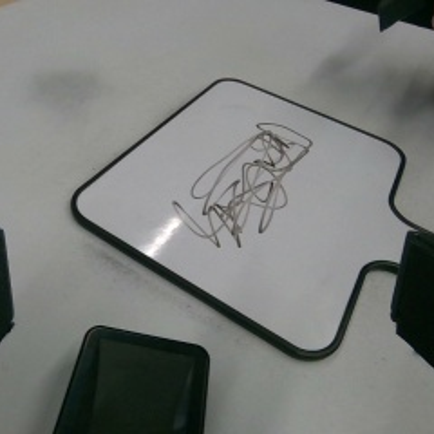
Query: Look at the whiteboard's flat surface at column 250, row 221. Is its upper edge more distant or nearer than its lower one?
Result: more distant
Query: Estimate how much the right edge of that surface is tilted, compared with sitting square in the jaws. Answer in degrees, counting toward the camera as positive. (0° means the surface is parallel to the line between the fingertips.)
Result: -5
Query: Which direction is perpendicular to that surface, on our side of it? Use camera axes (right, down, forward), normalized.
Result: [0.19, -0.66, -0.72]
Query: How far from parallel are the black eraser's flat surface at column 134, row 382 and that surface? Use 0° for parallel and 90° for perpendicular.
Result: 1°
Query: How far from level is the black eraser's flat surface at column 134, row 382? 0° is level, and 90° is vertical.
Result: 1°
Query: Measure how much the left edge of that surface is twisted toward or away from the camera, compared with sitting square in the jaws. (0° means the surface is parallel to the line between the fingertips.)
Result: 6° toward
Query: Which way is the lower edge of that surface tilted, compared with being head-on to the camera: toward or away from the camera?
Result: toward
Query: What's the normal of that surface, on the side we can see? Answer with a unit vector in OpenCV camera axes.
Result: [0.20, -0.66, -0.73]
